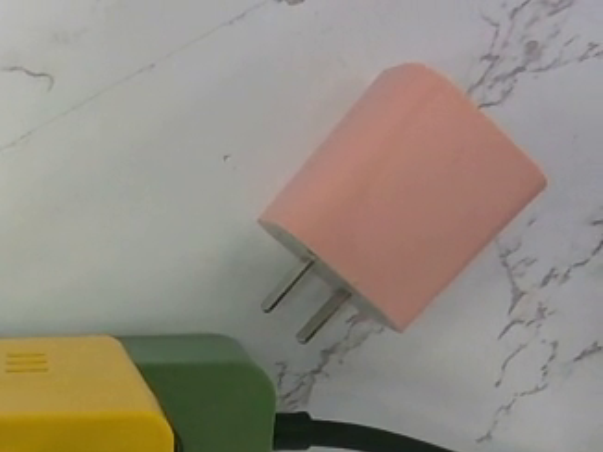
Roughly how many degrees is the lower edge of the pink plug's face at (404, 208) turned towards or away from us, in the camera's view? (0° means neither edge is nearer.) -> Away from us by 2 degrees.
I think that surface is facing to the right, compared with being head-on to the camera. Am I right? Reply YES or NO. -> YES
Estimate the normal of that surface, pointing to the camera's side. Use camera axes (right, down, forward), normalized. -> [0.28, 0.04, -0.96]
